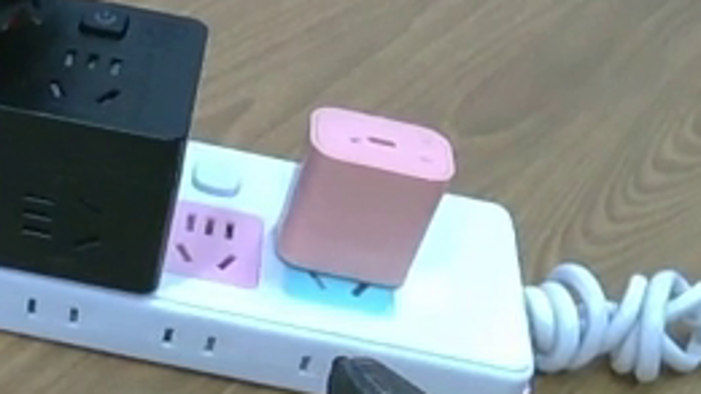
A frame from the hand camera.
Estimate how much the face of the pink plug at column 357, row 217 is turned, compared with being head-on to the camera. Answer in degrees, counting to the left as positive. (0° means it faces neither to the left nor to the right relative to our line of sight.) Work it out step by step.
Normal (right, down, forward): (-0.08, 0.60, -0.80)
Result: 5
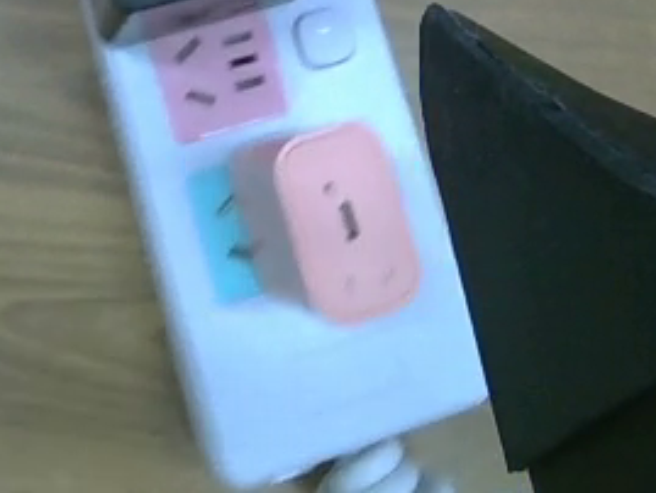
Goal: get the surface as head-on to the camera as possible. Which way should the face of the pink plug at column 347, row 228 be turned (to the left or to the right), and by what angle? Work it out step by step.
Normal (right, down, forward): (0.32, 0.07, -0.95)
Result: turn it 20 deg left
